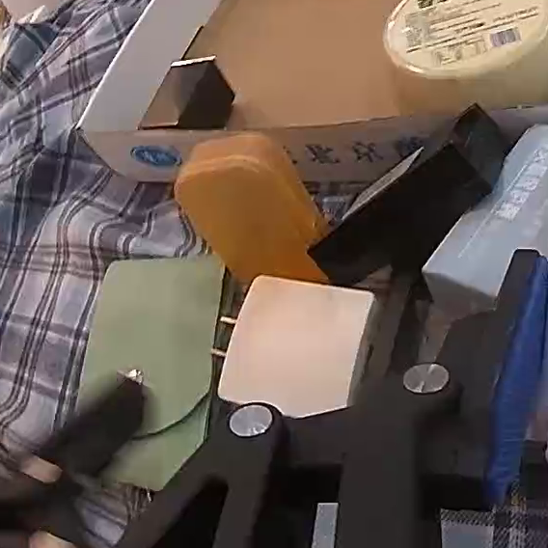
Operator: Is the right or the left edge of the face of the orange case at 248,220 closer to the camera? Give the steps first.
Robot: Normal (right, down, forward): (-0.26, 0.74, -0.62)
Result: right
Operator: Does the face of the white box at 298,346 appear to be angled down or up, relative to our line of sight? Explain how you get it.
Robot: Normal (right, down, forward): (-0.50, -0.46, -0.73)
Result: up
